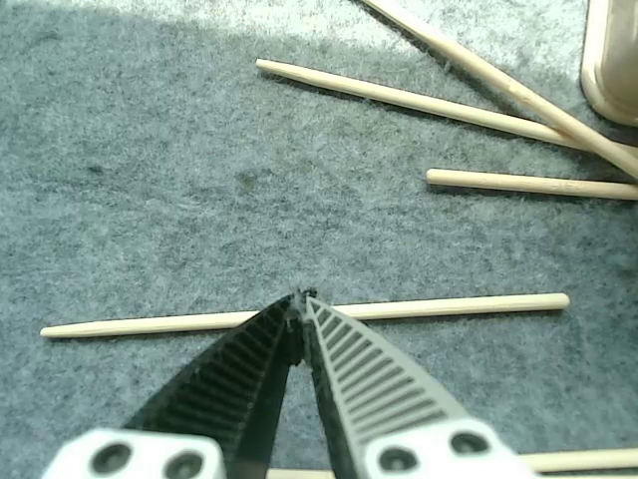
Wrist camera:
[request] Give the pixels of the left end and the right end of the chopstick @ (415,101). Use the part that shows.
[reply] (255,62) and (592,144)
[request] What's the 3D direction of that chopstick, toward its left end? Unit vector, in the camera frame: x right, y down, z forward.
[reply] x=-0.95, y=-0.28, z=0.14
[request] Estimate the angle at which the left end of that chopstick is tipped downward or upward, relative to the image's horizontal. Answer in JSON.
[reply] {"direction": "up", "degrees": 14}
